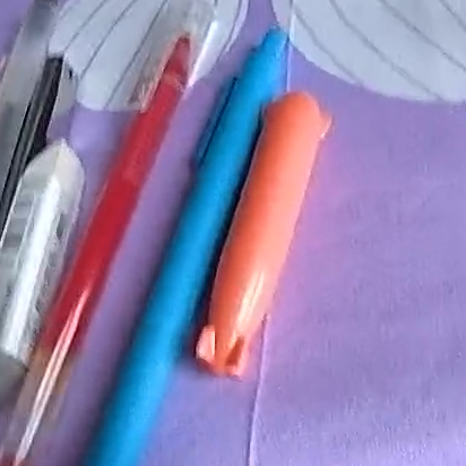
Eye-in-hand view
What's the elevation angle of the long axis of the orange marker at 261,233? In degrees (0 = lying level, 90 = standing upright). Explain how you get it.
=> Ends: upper 306,93; lower 215,372
Axis, lower to upper (right, down, forward): x=0.30, y=-0.87, z=0.40
Up: x=-0.23, y=-0.47, z=-0.86
Result: 0°.
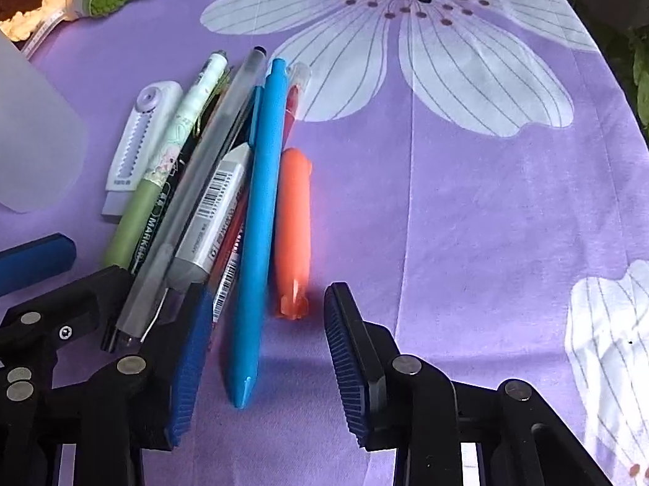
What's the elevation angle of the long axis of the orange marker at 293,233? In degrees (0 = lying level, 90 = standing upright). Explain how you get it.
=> Ends: lower 290,319; upper 295,148
Axis, upper to lower (right, down, forward): x=0.01, y=0.95, z=-0.31
Up: x=-0.13, y=-0.33, z=-0.94
Result: 1°.
